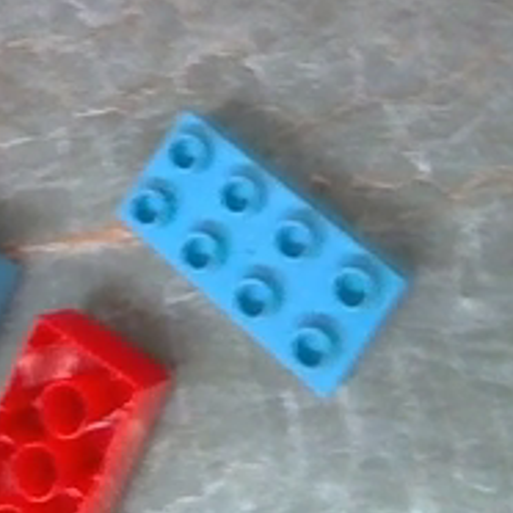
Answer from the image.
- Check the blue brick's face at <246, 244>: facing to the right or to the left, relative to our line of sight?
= left
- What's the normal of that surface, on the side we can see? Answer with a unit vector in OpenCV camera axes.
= [-0.30, 0.06, -0.95]
